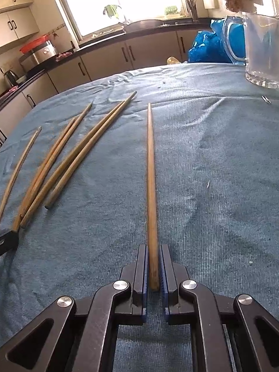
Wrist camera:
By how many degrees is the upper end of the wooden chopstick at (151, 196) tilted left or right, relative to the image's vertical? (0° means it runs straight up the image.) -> left by 1°
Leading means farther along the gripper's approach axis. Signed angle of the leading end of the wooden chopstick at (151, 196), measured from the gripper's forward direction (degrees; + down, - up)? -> -42
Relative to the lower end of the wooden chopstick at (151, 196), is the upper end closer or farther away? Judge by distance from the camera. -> farther away
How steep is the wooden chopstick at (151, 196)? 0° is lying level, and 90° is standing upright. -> 1°
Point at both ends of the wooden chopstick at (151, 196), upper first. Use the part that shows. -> (149, 103) and (153, 290)
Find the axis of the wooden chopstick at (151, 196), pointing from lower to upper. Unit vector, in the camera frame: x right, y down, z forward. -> (0.02, -0.78, 0.62)
